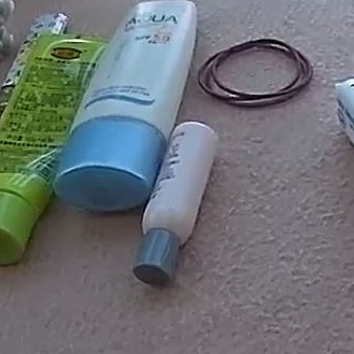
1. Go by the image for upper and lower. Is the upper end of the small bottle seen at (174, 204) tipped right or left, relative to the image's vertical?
right
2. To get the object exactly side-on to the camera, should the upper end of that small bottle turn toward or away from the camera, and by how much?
turn it 31 degrees toward the camera
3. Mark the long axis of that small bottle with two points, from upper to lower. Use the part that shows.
(201, 123) and (149, 285)
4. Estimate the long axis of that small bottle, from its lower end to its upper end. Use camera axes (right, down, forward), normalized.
[0.27, -0.80, 0.53]
